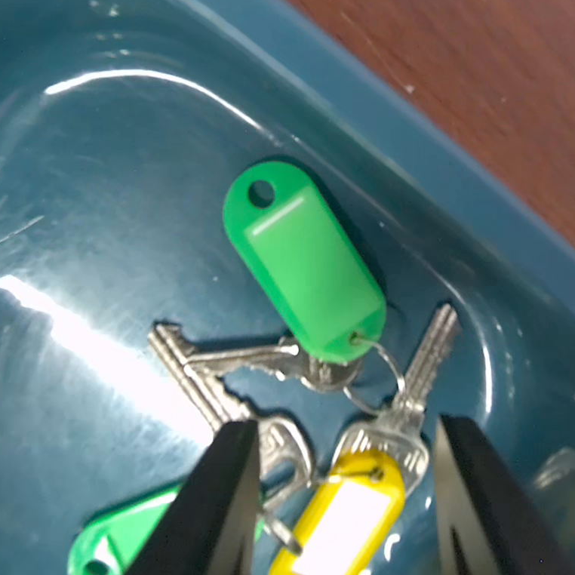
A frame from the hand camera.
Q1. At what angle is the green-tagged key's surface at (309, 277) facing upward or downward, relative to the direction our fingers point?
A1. 21 degrees up

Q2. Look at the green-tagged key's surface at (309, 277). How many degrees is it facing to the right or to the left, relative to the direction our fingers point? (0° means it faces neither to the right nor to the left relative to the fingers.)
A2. 9 degrees right

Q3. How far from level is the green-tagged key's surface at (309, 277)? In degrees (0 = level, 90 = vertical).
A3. 2 degrees

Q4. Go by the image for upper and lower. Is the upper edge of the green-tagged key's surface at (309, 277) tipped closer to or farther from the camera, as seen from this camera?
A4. Closer

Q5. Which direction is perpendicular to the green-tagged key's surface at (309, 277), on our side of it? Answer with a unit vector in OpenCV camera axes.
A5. x=0.06, y=0.32, z=-0.95

